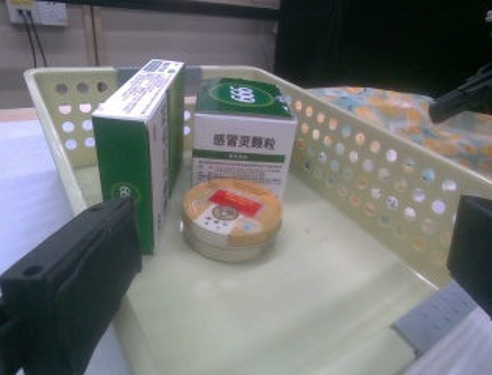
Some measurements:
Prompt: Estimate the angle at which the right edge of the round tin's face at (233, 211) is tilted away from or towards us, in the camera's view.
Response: 8 degrees away

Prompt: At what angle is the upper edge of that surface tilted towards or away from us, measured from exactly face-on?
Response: 52 degrees away

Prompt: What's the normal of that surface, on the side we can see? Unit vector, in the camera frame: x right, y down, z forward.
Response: [0.11, -0.82, -0.56]

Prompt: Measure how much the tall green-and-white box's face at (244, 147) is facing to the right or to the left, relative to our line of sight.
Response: 6 degrees right

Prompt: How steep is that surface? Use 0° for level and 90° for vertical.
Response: 88 degrees

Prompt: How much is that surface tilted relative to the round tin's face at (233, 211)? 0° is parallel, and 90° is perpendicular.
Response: 88 degrees

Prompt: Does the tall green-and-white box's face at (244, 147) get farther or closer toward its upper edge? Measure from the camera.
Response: Closer

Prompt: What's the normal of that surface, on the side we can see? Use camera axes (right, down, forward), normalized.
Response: [0.09, 0.54, -0.84]

